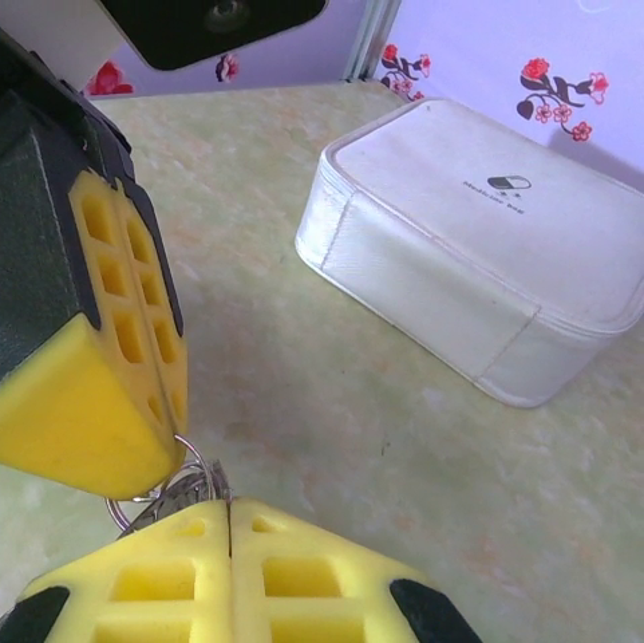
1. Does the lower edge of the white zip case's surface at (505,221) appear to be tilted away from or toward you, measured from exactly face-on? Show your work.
Normal (right, down, forward): x=0.26, y=-0.62, z=-0.74
Result: toward me
